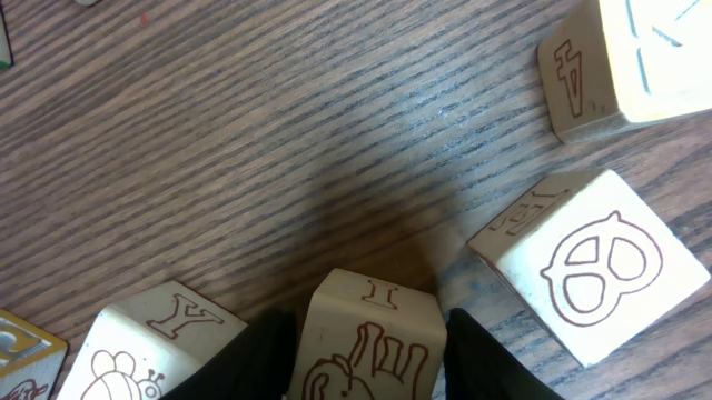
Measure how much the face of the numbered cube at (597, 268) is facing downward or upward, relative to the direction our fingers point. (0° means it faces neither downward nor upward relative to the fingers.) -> up by 24°
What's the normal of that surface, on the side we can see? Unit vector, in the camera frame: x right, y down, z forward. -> x=-0.12, y=0.03, z=-0.99
